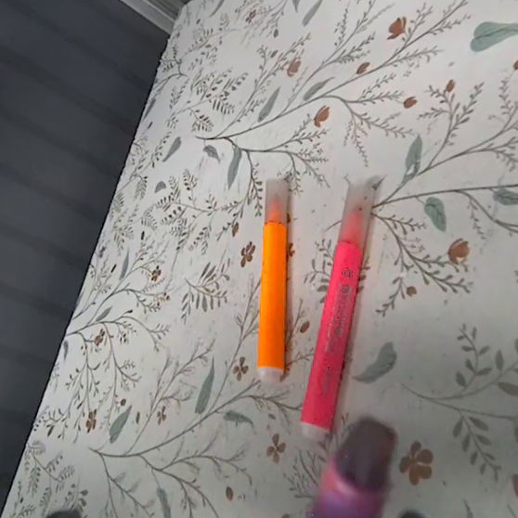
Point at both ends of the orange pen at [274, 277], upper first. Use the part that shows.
[278, 178] and [270, 379]
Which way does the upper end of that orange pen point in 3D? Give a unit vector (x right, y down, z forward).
x=0.06, y=-0.85, z=0.52
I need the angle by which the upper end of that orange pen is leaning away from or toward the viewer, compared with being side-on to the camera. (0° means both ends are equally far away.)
31 degrees away.
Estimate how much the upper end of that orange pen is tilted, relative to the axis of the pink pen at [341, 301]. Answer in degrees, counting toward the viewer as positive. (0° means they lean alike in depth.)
-15
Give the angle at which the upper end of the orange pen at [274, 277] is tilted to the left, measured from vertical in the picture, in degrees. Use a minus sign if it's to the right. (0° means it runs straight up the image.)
-3
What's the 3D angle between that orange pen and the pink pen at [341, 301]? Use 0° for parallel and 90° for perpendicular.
18 degrees.
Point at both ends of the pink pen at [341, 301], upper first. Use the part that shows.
[366, 177] and [314, 431]
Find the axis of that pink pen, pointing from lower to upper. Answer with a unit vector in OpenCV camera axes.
x=0.25, y=-0.93, z=0.28
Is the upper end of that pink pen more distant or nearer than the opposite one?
More distant.
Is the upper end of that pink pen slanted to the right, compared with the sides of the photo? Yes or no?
Yes.
